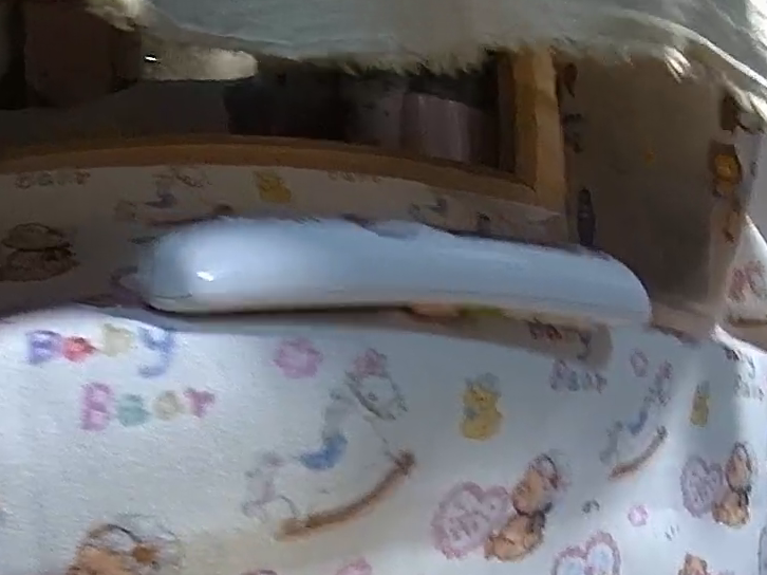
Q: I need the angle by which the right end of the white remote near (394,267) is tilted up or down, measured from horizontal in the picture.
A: 3° down
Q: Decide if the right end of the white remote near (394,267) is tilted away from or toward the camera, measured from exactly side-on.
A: away
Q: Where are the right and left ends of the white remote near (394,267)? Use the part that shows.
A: (651,303) and (135,273)
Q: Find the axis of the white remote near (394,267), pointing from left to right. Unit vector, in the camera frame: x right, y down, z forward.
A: [0.90, 0.01, 0.44]
